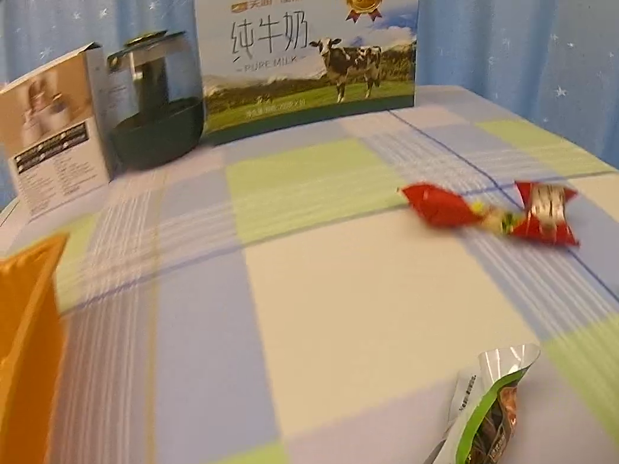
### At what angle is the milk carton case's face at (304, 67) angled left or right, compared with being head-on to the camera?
Right by 10°

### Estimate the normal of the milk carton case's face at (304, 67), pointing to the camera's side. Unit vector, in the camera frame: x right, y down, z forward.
(0.22, 0.43, -0.88)

